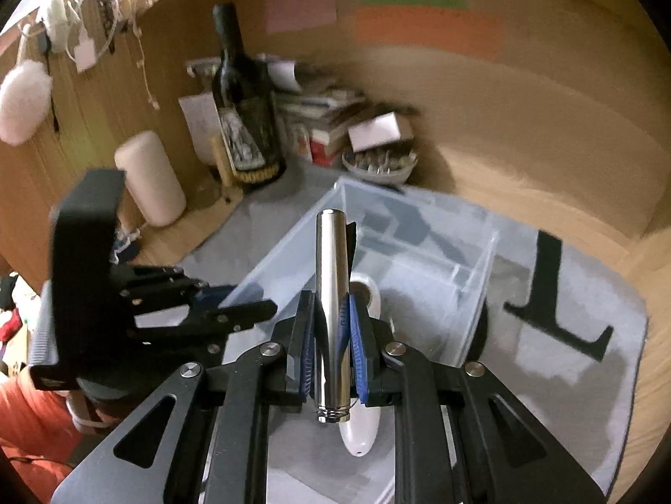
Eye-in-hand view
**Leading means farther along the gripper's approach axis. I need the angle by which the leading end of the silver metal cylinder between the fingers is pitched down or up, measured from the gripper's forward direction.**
up by 51°

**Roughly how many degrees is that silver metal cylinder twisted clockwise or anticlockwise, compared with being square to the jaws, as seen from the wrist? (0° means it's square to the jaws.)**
anticlockwise by 1°

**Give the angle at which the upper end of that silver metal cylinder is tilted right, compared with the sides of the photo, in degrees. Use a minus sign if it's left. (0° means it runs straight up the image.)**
0

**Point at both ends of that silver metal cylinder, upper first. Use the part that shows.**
(330, 209) and (332, 422)

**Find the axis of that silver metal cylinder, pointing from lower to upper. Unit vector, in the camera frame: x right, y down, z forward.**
(-0.02, -0.93, 0.36)

